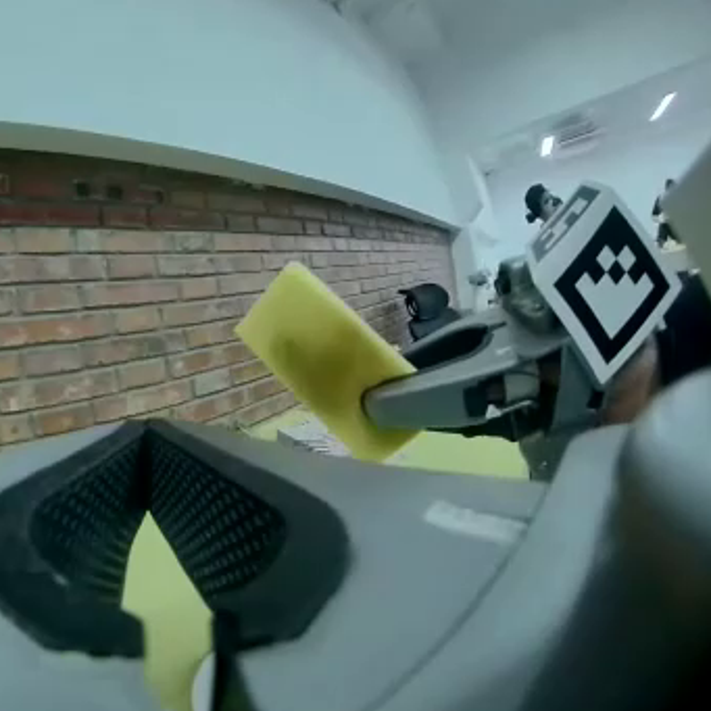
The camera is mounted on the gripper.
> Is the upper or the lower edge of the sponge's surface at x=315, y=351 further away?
lower
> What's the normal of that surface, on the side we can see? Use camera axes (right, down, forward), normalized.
(0.11, 0.19, -0.98)
